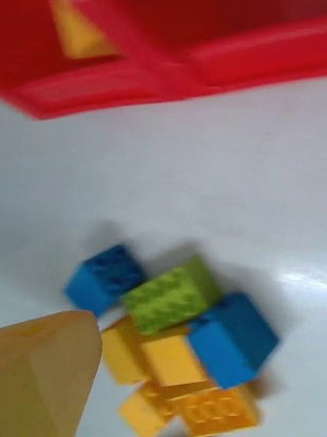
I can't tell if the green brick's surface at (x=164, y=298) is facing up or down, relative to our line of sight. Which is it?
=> Down.
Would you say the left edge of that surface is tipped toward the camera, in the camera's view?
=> No.
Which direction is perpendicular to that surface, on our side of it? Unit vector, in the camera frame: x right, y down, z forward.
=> x=-0.66, y=0.29, z=-0.70
